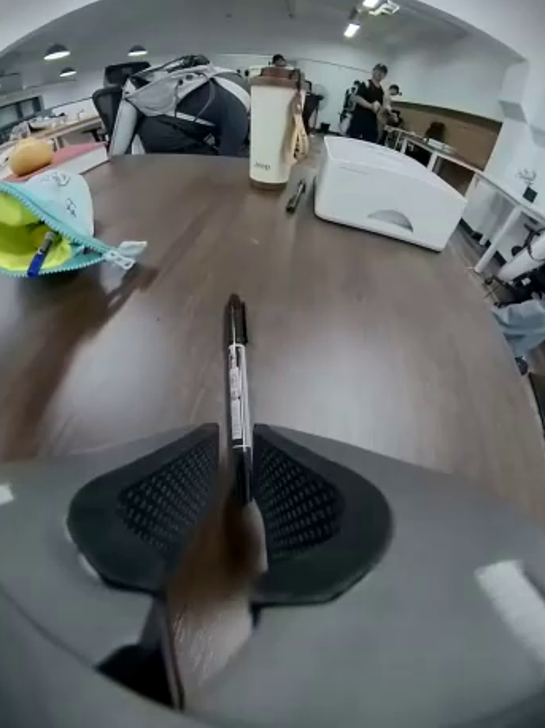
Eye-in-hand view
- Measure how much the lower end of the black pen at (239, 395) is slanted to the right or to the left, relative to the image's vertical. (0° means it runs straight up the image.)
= To the right by 2 degrees
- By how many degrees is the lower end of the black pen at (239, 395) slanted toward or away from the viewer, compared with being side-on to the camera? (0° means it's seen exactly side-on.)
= Toward the viewer by 24 degrees
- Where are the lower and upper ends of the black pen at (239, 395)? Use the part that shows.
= (243, 504) and (234, 294)
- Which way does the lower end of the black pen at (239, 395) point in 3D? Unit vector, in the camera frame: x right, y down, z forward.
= [0.12, 0.89, -0.44]
